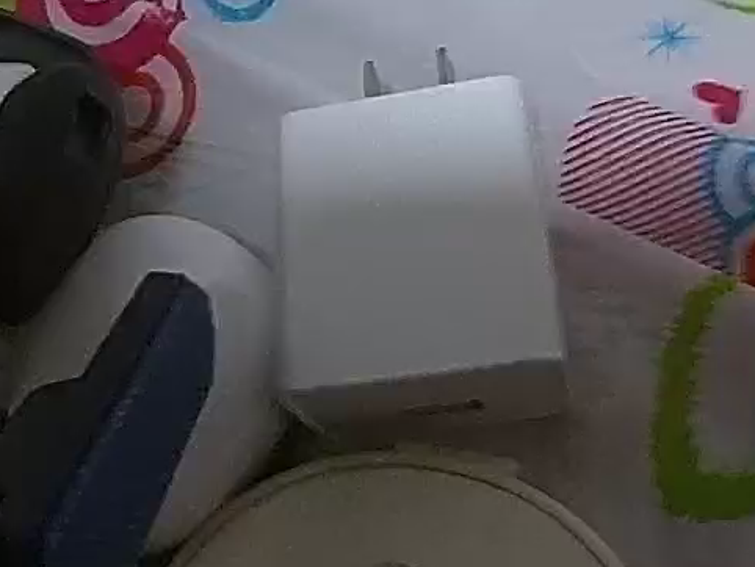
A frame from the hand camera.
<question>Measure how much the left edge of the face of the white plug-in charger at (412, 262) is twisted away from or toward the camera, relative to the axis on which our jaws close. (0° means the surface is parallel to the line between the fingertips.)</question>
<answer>Away from the camera by 9°</answer>
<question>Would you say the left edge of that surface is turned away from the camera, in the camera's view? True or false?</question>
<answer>True</answer>
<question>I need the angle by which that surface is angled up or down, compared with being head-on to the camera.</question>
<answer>Up by 25°</answer>
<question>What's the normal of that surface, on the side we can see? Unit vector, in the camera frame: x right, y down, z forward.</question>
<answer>[-0.24, -0.40, -0.88]</answer>
